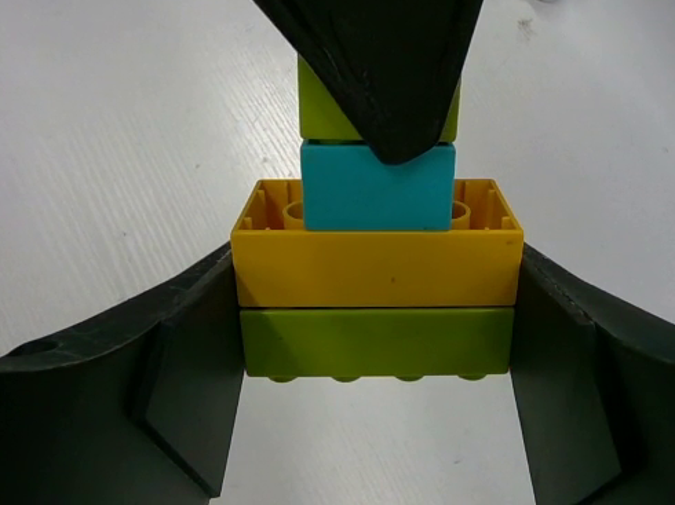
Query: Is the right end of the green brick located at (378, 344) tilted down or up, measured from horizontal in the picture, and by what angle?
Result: 0°
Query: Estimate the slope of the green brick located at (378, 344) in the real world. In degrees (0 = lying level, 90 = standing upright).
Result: 12°
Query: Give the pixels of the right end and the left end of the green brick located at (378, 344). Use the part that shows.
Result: (516, 342) and (240, 344)
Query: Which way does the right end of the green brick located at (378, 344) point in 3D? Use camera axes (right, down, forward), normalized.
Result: [1.00, 0.00, -0.04]
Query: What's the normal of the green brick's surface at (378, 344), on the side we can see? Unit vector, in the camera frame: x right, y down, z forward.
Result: [-0.04, 0.53, -0.85]
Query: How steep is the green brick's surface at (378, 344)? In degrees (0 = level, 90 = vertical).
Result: 47°
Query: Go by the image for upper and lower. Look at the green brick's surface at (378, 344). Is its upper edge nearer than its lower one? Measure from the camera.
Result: yep
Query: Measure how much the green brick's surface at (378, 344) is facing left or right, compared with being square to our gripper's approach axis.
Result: 2° right
